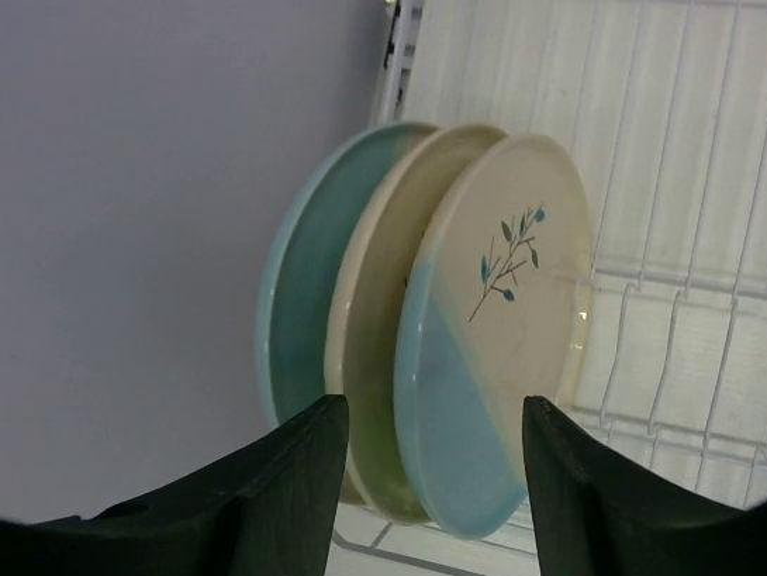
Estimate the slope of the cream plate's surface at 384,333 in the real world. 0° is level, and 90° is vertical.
59 degrees

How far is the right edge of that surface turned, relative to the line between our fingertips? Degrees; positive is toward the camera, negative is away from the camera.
-45

